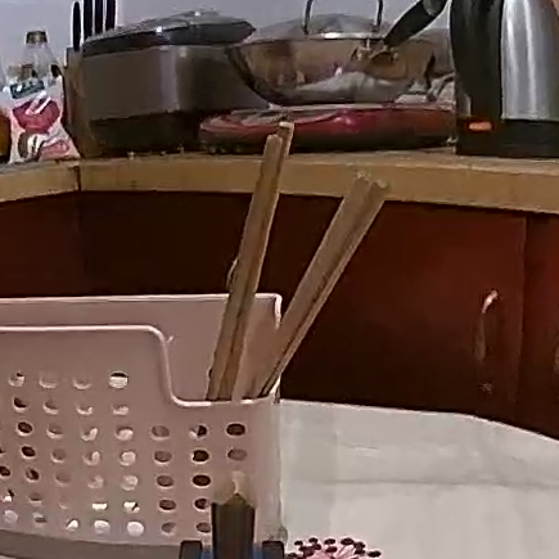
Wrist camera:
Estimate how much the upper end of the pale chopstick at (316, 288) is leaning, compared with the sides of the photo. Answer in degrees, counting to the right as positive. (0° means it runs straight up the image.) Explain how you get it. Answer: Ends: upper (372, 178); lower (259, 398)
Result: 27
